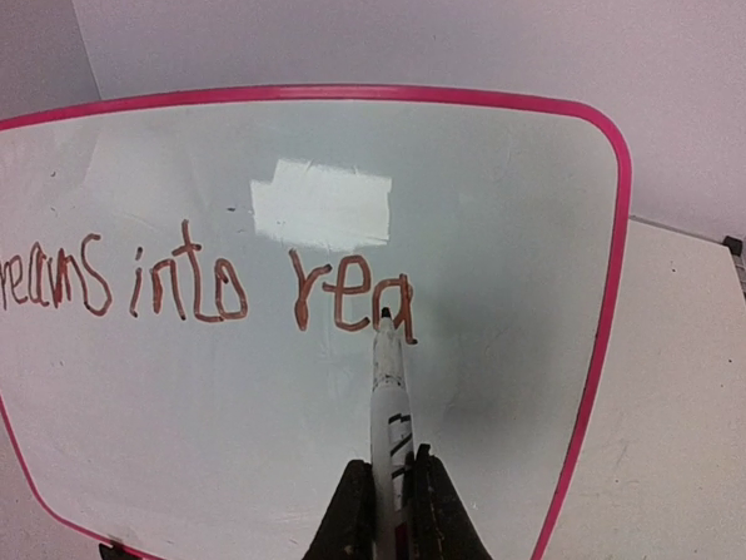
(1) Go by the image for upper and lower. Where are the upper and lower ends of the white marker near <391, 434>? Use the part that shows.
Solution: <388, 308> and <394, 559>
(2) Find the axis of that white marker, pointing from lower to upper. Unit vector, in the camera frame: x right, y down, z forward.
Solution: (0.02, -0.46, 0.89)
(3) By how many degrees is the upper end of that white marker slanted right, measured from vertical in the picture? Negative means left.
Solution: -1
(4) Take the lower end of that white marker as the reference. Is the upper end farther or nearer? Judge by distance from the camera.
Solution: Farther
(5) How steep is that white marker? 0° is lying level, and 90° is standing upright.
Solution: 21 deg
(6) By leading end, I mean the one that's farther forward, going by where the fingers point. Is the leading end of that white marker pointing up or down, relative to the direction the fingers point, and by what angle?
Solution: Down by 2 deg
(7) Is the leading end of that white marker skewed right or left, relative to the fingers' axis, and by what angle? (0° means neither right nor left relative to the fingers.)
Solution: Left by 1 deg
